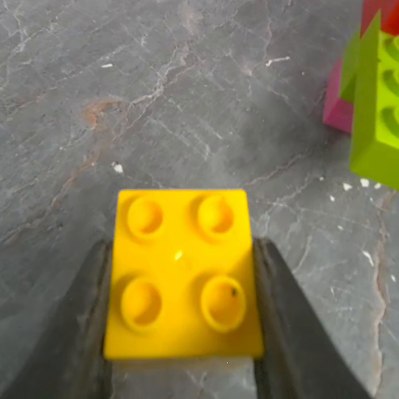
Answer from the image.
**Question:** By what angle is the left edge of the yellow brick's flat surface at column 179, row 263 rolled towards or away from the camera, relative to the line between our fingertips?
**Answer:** Towards the camera by 2°.

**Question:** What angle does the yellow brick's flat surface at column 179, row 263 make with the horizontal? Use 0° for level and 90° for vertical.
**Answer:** 4°.

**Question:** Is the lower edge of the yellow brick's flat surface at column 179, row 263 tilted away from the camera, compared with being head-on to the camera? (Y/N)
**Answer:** N

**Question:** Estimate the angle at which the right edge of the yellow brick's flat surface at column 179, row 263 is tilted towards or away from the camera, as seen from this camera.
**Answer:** Away from the camera by 1°.

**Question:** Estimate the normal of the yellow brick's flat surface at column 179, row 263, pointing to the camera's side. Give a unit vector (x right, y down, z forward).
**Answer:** x=0.06, y=-0.37, z=-0.93

